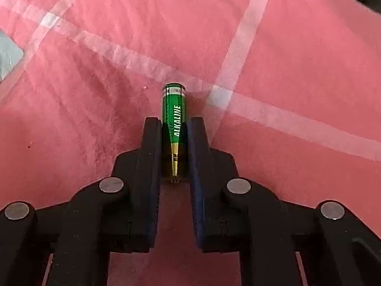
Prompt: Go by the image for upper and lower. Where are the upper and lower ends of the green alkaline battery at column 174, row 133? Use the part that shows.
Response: column 174, row 83 and column 175, row 182

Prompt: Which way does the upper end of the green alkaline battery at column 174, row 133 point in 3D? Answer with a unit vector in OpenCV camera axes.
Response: x=-0.04, y=-0.91, z=0.41

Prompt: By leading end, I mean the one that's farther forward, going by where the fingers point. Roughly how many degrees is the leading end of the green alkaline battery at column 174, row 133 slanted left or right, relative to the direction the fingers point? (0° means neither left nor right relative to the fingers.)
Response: 0°.

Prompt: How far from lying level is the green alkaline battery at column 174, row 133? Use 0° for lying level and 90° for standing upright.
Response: 5°.

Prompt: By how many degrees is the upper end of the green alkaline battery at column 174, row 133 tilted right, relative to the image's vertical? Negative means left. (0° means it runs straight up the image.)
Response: 0

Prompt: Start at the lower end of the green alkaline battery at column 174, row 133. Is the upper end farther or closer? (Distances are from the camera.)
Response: Farther.

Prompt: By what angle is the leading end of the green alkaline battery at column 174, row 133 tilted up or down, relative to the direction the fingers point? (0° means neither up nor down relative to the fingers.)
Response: Up by 33°.

